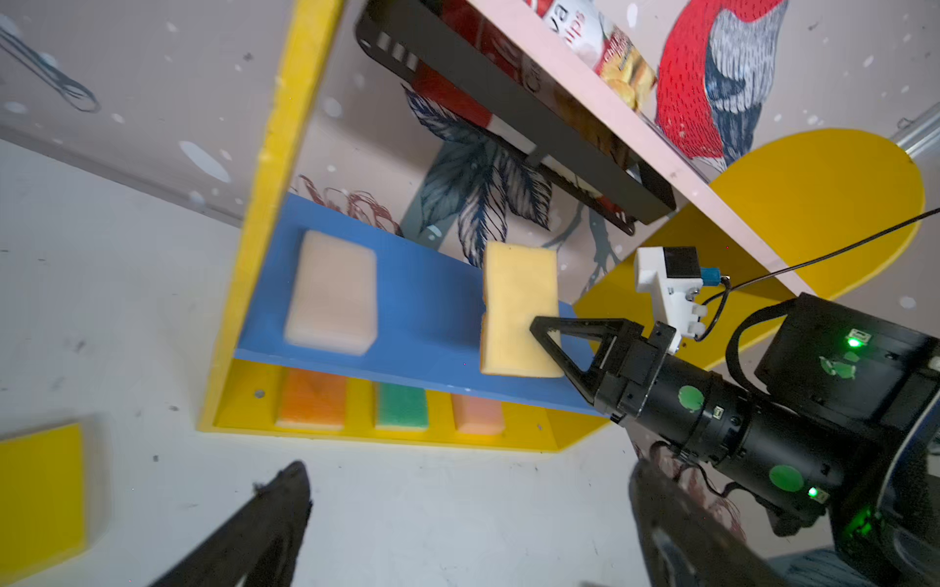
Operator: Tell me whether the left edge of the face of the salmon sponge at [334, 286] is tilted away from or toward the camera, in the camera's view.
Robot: toward
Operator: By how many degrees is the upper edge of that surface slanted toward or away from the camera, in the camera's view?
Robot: 40° away
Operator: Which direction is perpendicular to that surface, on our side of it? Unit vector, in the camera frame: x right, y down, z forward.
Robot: x=0.55, y=-0.60, z=-0.58
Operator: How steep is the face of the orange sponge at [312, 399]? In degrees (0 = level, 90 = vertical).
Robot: 6°
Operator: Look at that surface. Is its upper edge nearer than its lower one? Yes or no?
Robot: no
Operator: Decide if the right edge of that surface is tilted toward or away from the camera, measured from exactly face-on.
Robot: away
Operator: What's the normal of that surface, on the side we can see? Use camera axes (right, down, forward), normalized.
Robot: x=0.54, y=-0.56, z=-0.63
